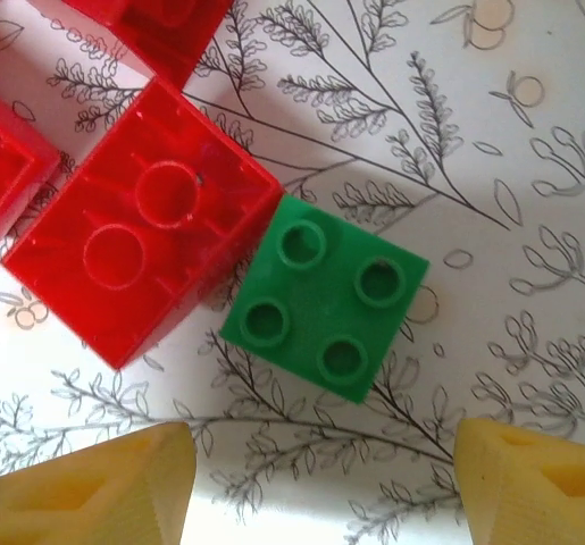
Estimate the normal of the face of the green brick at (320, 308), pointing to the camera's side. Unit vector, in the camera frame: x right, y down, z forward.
(-0.14, 0.02, -0.99)
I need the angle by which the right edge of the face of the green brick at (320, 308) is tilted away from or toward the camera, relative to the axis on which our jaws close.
toward by 5°
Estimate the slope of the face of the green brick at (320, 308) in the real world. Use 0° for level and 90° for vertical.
1°
